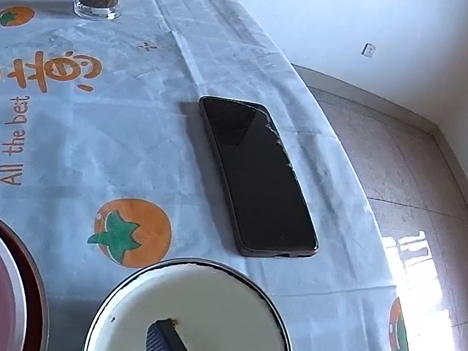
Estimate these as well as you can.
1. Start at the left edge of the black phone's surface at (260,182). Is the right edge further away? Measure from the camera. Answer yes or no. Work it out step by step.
Normal (right, down, forward): (0.37, -0.61, -0.70)
Result: Yes.
